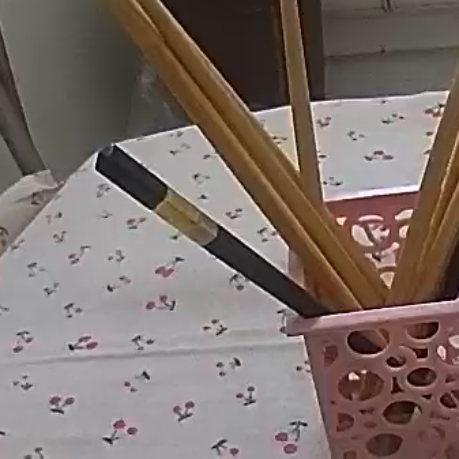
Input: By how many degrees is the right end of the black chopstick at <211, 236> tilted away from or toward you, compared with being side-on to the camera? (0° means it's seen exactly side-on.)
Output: 29° away
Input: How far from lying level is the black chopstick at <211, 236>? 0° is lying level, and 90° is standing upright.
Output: 56°
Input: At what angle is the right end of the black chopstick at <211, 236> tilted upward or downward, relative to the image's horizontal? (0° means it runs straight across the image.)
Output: 36° down
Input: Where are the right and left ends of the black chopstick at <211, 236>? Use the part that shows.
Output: <325, 319> and <98, 153>
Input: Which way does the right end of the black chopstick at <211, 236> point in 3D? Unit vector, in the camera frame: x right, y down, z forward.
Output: [0.70, 0.53, 0.48]
